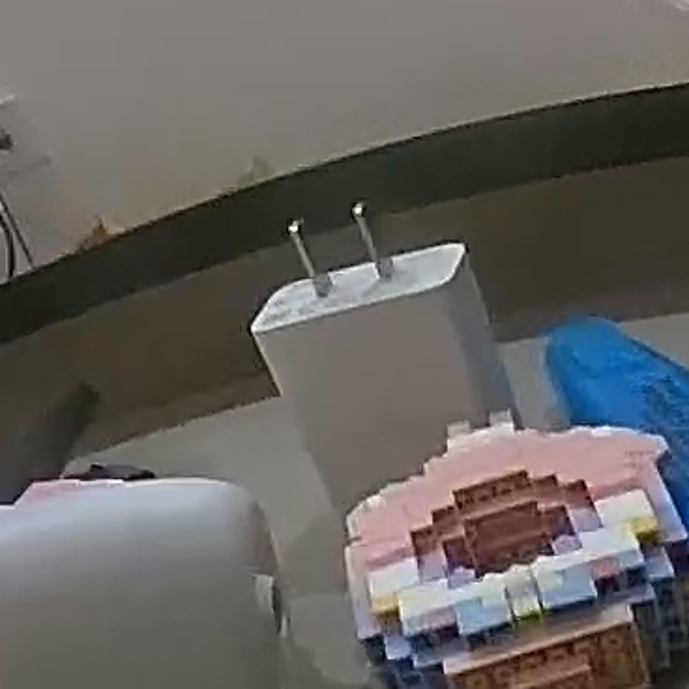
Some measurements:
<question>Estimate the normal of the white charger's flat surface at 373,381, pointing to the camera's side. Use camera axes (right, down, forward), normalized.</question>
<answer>(-0.23, 0.40, -0.89)</answer>
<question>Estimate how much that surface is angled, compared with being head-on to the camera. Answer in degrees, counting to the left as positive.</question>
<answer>14</answer>
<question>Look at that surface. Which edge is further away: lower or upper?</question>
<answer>the lower edge</answer>
